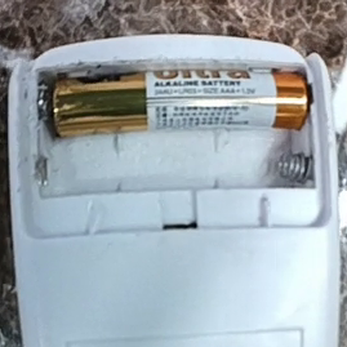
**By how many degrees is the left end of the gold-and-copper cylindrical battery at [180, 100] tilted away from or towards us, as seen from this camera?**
Towards us by 6°

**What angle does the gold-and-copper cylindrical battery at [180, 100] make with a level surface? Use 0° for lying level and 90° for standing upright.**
0°

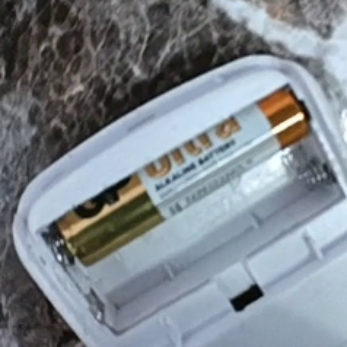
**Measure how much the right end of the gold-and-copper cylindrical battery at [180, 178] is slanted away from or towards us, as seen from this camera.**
Towards us by 6°

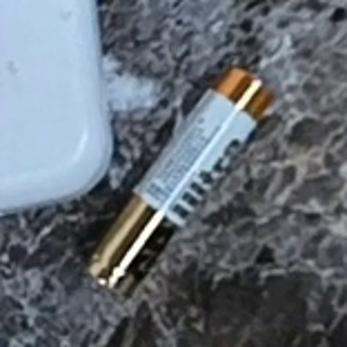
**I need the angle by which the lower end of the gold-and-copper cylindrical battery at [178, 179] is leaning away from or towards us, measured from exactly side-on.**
0°

